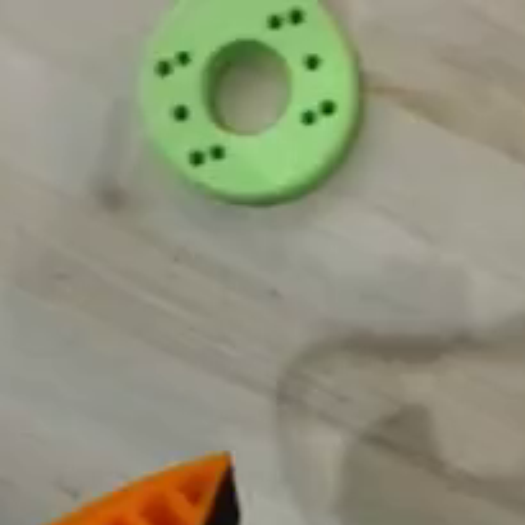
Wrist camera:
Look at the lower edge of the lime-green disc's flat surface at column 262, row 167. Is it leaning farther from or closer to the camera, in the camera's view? Closer to the camera
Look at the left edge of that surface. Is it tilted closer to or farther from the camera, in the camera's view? Farther from the camera
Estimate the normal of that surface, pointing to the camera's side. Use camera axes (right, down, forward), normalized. (-0.20, -0.08, -0.98)
